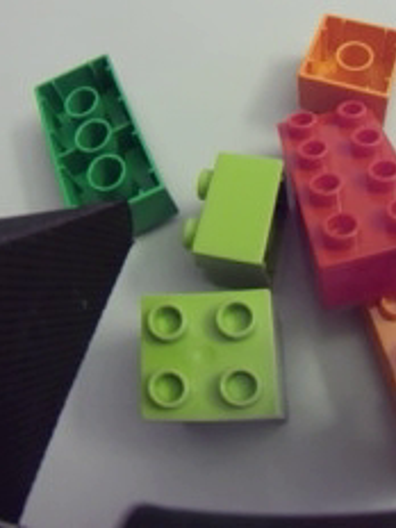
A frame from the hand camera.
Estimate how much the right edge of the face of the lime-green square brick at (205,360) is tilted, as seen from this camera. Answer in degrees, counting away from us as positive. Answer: -10
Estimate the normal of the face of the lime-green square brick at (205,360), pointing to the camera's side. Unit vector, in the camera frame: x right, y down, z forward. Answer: x=-0.18, y=-0.29, z=-0.94
